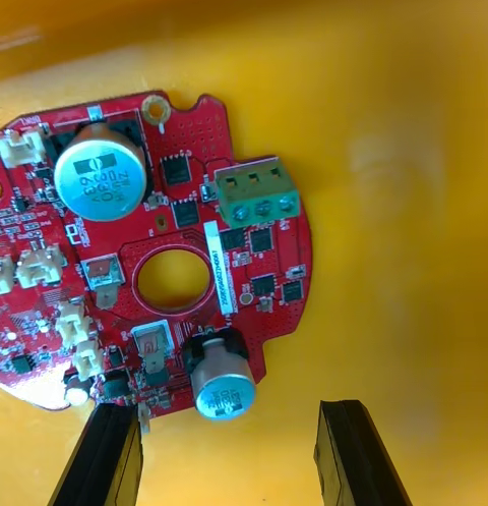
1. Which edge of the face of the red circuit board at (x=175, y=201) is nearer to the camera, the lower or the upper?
The upper edge.
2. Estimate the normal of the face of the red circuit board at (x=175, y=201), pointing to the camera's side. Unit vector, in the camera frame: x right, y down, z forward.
(0.22, 0.45, -0.86)
